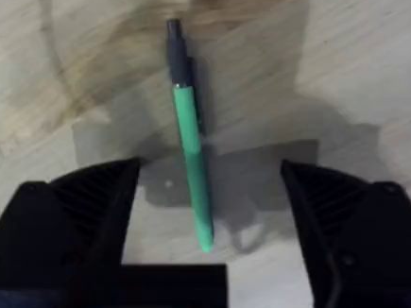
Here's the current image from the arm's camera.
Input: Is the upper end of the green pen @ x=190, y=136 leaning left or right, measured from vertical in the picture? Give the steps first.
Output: Ends: upper x=172, y=19; lower x=208, y=251
Result: left
